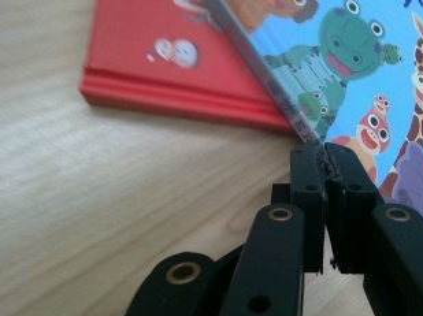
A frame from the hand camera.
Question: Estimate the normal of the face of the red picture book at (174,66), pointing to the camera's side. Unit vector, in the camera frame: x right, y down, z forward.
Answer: [0.18, -0.16, -0.97]

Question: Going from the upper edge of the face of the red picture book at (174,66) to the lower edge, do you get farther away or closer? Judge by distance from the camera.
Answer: closer

